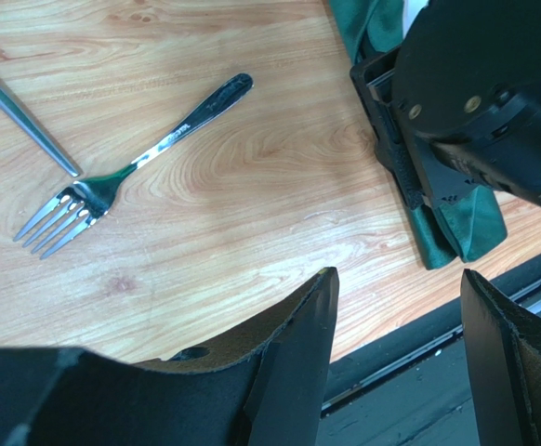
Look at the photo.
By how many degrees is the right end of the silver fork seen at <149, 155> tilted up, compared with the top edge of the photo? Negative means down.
36

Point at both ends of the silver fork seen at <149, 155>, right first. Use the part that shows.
<251, 78> and <23, 247>

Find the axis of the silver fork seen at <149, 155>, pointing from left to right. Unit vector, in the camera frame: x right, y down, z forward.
x=0.72, y=-0.69, z=0.13

